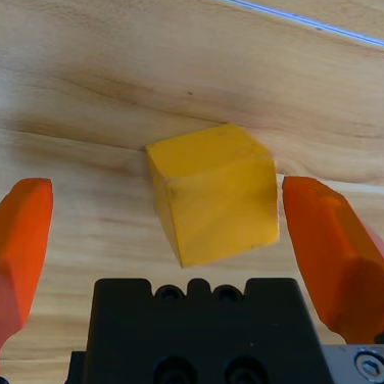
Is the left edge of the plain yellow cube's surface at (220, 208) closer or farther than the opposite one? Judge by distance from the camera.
closer
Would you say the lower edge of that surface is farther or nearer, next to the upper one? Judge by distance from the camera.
farther
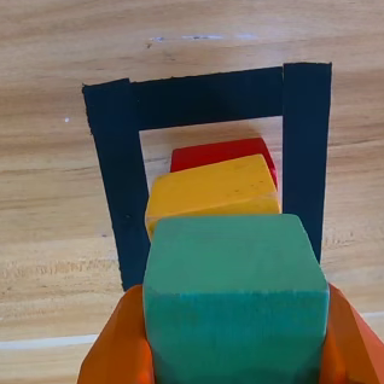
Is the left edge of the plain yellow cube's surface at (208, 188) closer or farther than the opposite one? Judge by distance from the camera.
farther
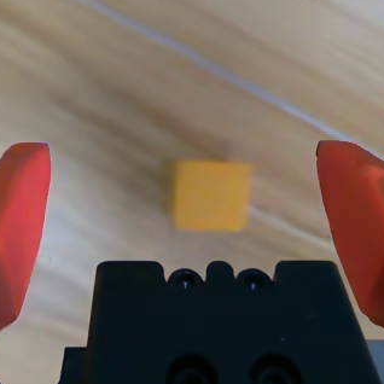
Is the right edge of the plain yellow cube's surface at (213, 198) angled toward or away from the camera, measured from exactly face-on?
away
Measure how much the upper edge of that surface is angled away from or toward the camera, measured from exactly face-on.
toward by 8 deg
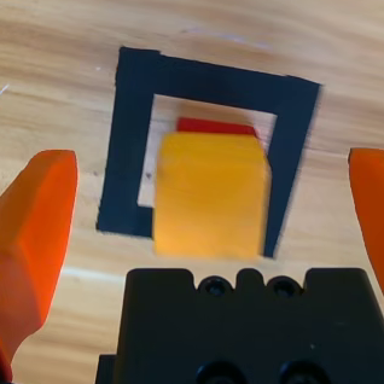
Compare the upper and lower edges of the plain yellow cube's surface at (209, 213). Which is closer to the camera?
upper
